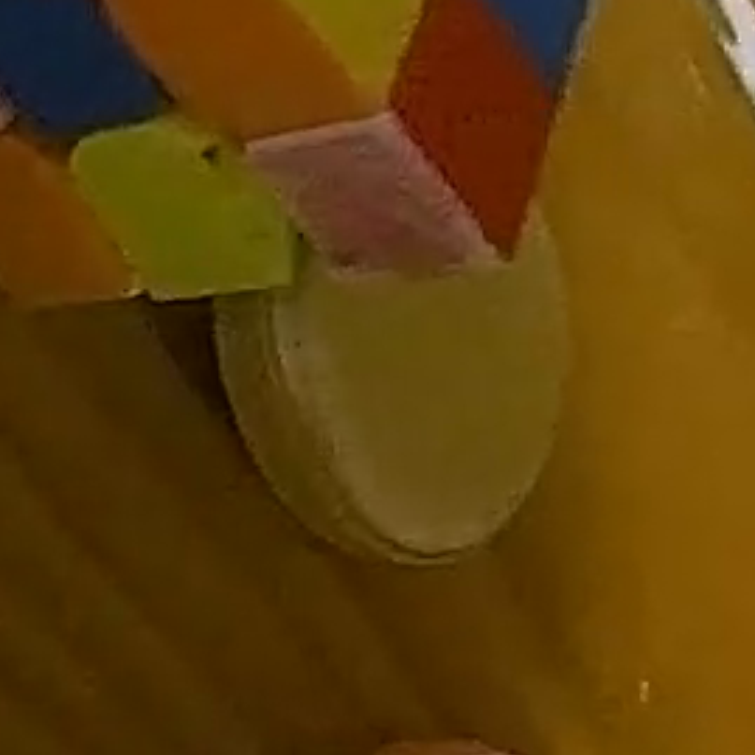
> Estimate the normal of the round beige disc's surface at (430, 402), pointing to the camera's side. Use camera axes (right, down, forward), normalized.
x=0.73, y=0.03, z=-0.69
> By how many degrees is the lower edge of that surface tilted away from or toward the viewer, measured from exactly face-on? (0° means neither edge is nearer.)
4° away from the viewer.
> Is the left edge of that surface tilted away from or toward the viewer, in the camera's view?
Toward the viewer.
